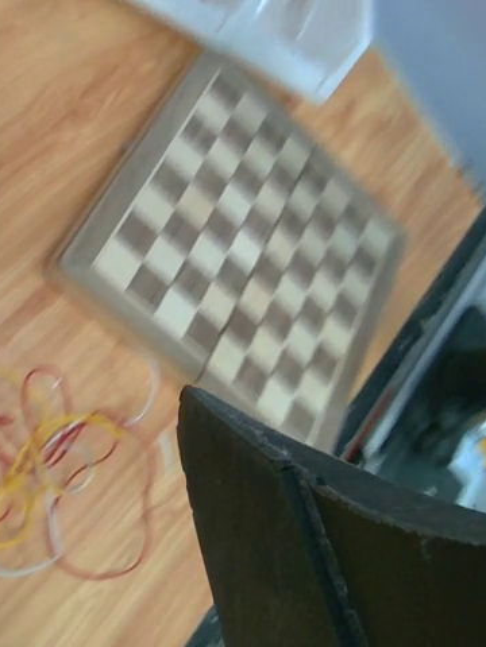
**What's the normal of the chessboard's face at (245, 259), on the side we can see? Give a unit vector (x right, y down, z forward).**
(0.68, -0.20, -0.71)

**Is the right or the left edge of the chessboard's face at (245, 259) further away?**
Right

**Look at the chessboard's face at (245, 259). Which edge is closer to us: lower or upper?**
Lower

